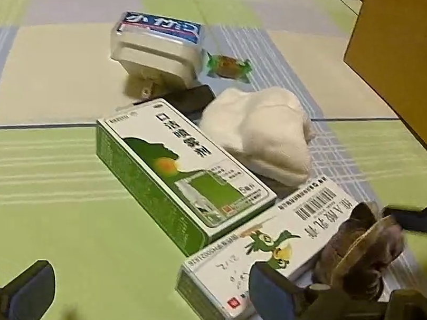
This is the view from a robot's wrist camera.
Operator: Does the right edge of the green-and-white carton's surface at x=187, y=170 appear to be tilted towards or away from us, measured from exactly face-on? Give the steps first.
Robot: Normal (right, down, forward): x=0.20, y=-0.74, z=-0.65
Result: away
